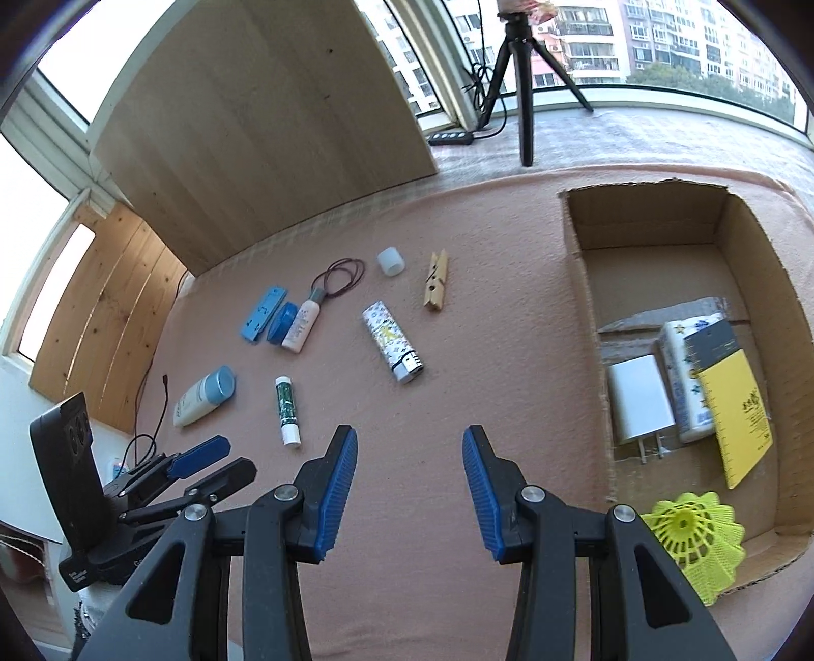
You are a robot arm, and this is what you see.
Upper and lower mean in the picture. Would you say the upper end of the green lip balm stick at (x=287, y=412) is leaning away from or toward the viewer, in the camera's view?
away
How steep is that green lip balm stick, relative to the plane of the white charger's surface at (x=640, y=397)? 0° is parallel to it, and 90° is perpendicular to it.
0°
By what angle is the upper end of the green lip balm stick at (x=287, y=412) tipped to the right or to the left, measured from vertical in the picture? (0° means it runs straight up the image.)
left by 8°
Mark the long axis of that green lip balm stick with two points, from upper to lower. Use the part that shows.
(x=282, y=376) and (x=293, y=448)
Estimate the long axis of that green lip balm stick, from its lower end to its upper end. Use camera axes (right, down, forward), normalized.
(-0.31, -0.75, 0.59)
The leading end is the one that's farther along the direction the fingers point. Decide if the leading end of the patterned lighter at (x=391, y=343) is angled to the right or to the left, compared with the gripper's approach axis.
left
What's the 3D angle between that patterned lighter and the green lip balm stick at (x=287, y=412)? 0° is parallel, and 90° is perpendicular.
11°
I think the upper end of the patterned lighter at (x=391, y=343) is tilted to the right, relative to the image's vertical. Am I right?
no
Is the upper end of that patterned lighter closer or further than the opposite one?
further
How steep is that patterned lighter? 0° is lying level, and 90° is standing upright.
1°
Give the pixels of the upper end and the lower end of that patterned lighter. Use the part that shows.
(x=368, y=307) and (x=414, y=379)
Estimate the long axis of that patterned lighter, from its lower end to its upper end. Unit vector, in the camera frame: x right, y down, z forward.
(-0.45, -0.64, 0.62)
